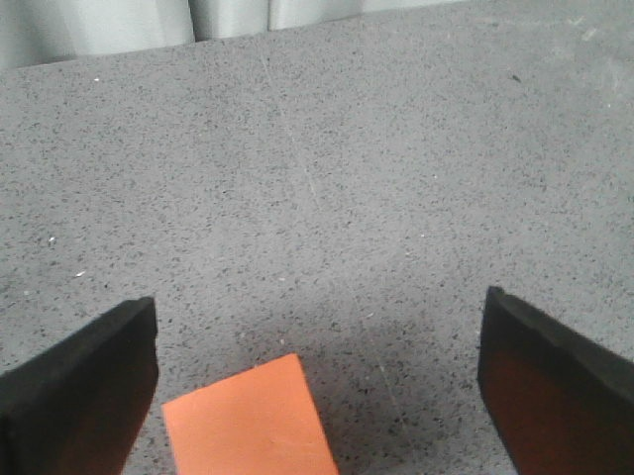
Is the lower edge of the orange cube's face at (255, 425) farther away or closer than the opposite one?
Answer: closer
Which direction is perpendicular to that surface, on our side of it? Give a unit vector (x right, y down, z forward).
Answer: (0.08, -0.55, -0.83)
